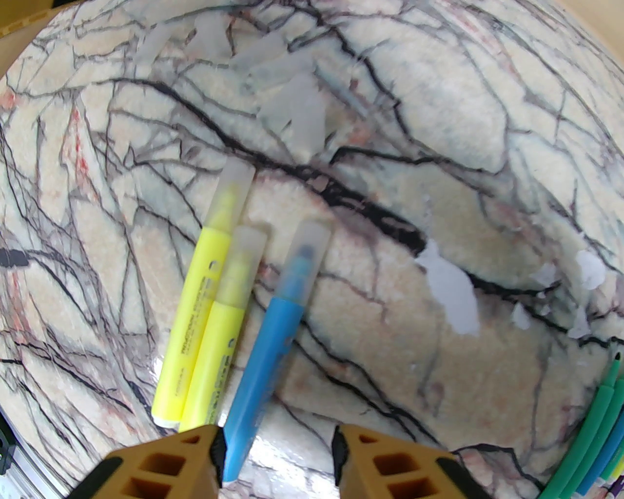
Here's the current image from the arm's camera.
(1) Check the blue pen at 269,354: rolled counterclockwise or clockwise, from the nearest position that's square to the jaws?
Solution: Clockwise.
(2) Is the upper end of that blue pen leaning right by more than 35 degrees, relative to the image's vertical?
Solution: Nope.
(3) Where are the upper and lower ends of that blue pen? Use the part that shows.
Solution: 316,221 and 221,480
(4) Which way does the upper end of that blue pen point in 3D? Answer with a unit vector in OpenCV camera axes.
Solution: [0.32, -0.92, 0.23]
